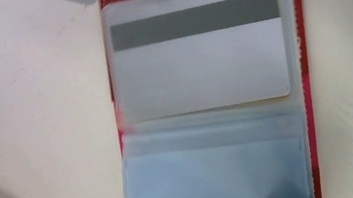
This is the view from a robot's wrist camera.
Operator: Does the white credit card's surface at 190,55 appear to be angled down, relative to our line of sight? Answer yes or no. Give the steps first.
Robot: Normal (right, down, forward): (-0.52, -0.16, -0.84)
Result: no
